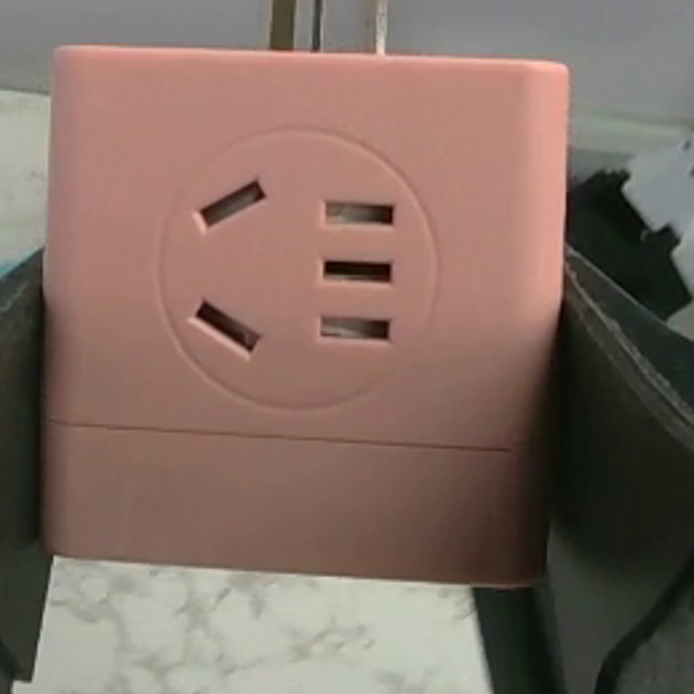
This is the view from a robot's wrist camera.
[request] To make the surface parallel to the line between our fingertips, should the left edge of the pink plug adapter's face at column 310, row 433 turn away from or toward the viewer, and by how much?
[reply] turn it toward the viewer by 4°
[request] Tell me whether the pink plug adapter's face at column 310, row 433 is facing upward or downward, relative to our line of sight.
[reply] down
